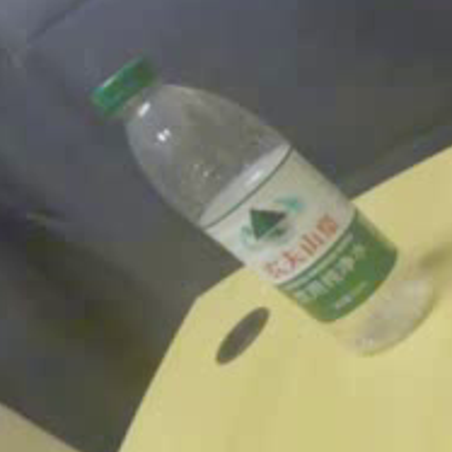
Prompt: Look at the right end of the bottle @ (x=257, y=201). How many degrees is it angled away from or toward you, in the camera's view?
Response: Away by 5 degrees.

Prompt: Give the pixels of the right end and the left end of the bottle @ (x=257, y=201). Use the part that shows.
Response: (x=405, y=335) and (x=115, y=75)

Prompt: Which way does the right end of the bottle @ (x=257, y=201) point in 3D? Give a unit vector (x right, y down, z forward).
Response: x=0.71, y=0.70, z=0.08

